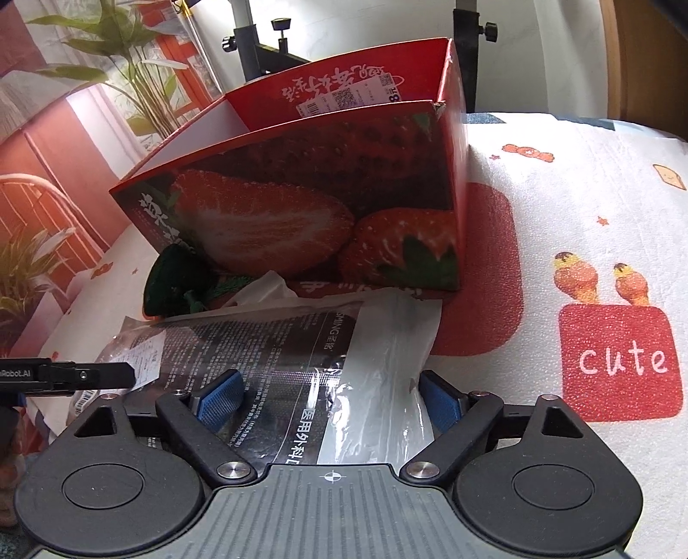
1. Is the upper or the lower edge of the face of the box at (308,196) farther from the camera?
Lower
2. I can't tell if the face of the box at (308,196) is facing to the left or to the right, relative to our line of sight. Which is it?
Left
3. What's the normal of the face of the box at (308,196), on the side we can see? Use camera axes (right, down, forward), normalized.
x=-0.32, y=0.76, z=-0.57
